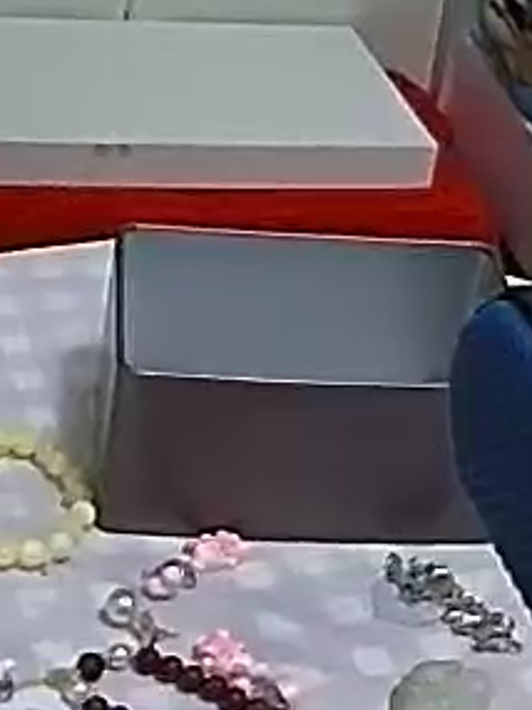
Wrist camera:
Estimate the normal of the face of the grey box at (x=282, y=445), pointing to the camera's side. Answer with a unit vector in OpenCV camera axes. [0.08, 0.56, -0.83]
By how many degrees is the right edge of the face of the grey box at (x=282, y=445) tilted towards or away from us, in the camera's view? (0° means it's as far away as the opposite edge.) 7 degrees away
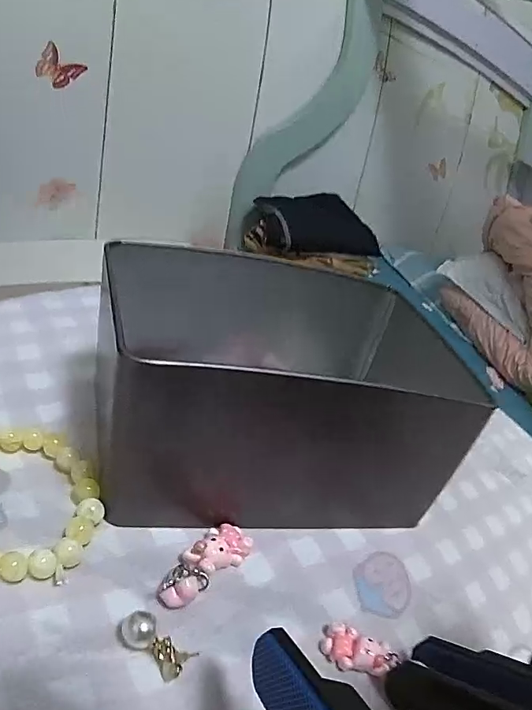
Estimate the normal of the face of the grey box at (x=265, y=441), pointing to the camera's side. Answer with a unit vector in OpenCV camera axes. [0.28, 0.54, -0.79]
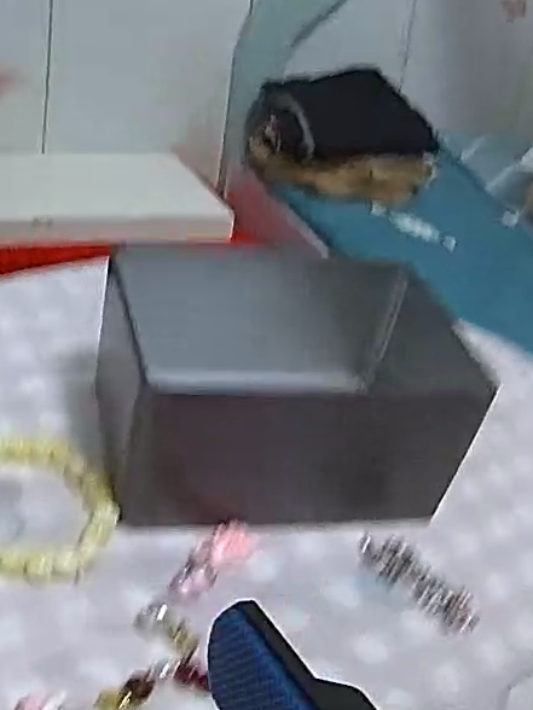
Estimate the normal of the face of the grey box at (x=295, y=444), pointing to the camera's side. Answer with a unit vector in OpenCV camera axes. [0.27, 0.59, -0.76]
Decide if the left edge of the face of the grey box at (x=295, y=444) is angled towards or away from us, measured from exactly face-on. Towards
